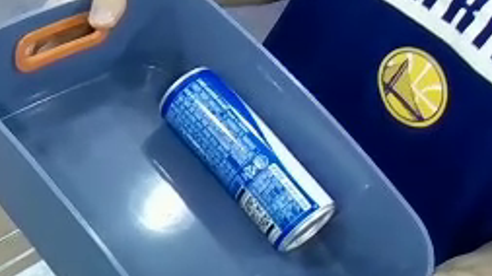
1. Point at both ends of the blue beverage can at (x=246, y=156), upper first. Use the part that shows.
(x=177, y=79) and (x=311, y=236)
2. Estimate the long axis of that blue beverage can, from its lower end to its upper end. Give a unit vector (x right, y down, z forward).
(-0.62, -0.72, 0.33)
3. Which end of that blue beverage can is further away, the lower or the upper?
upper
